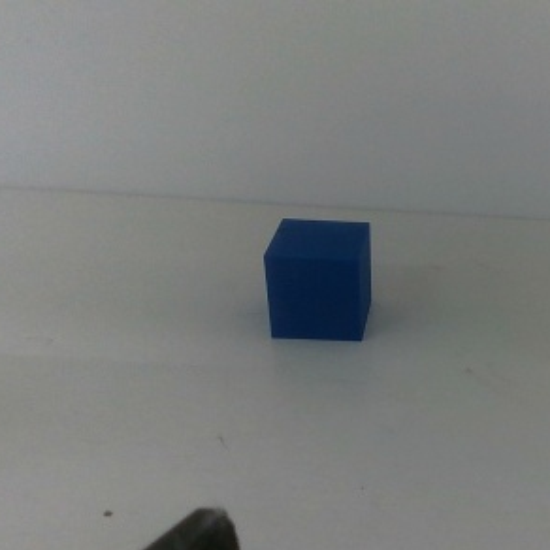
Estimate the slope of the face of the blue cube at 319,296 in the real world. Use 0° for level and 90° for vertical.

85°.

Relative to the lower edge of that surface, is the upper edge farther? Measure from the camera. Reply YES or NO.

NO

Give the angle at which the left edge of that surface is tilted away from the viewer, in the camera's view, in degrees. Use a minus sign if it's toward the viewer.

8

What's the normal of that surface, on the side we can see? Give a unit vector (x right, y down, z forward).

(-0.16, 0.50, -0.85)

